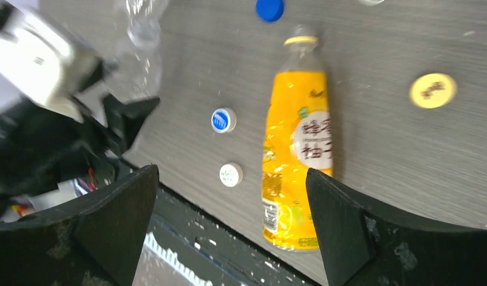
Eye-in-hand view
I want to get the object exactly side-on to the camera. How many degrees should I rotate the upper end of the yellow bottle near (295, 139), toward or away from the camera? Turn it 2° away from the camera.
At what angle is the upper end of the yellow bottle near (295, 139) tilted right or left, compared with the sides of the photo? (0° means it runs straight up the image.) 8° right.
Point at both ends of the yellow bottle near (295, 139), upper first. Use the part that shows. (310, 25) and (279, 248)
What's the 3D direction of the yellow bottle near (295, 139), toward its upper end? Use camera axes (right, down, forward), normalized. [0.12, -0.99, -0.06]
